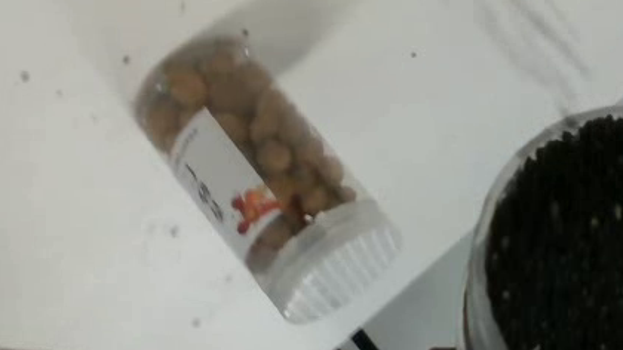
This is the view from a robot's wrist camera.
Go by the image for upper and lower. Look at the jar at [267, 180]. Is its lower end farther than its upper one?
nope
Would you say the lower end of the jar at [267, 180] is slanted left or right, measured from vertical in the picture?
right
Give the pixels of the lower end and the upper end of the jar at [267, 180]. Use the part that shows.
[353, 297] and [173, 53]
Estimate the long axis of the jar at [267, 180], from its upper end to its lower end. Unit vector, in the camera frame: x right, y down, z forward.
x=0.54, y=0.73, z=-0.41
